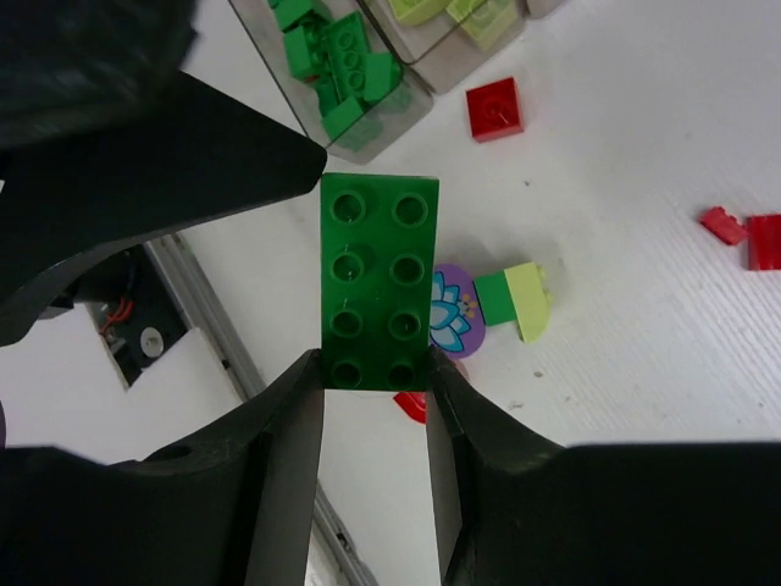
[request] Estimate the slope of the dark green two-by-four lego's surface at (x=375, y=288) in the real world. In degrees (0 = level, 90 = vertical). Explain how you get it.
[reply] Normal (right, down, forward): (0.00, 0.25, -0.97)
Up: (-0.41, 0.06, -0.91)
Result: 26 degrees.
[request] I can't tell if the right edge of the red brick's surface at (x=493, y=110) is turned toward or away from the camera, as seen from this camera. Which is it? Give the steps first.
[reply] Normal (right, down, forward): (-0.37, 0.08, -0.93)
Result: Toward the camera.
